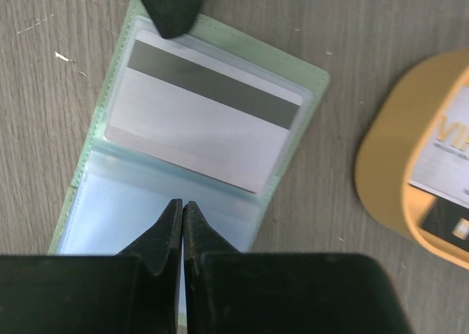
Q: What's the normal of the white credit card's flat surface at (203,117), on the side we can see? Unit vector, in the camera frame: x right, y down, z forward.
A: (0.22, 0.24, -0.95)
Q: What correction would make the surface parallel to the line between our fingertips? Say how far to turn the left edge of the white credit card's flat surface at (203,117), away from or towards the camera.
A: Turn it away from the camera by 4 degrees
